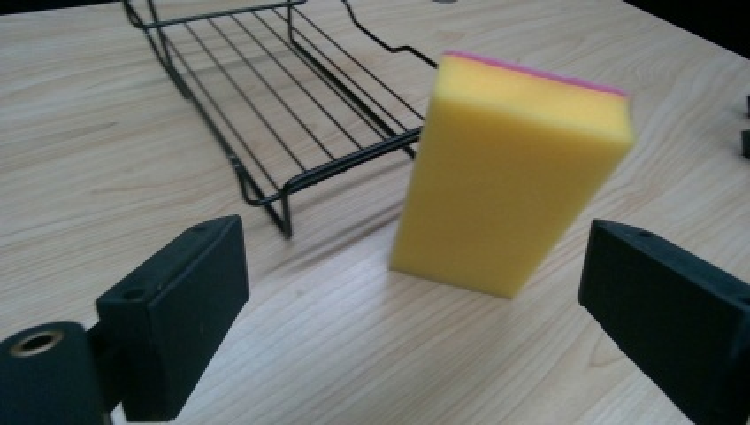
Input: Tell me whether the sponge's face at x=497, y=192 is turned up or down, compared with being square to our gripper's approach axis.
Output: Down
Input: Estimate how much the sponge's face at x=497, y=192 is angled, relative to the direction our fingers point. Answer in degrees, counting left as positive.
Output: 15
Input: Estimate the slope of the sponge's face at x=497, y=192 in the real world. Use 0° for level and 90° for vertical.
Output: 89°
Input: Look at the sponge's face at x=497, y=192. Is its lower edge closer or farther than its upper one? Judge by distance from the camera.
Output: Farther
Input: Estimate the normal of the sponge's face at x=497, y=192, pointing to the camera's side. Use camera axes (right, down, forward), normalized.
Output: [-0.23, 0.72, -0.65]
